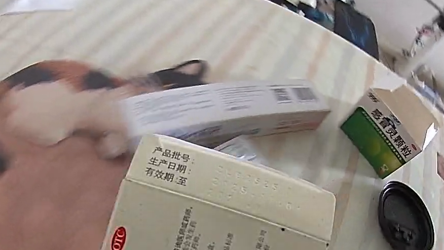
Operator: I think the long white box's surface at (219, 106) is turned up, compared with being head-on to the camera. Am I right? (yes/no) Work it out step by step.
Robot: Normal (right, down, forward): x=0.22, y=-0.60, z=-0.77
Result: Yes
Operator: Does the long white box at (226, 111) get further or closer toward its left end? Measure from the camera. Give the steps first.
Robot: Ends: left (124, 125); right (329, 107)
Axis, right to left (right, down, forward): x=-0.91, y=0.12, z=-0.39
Result: Closer
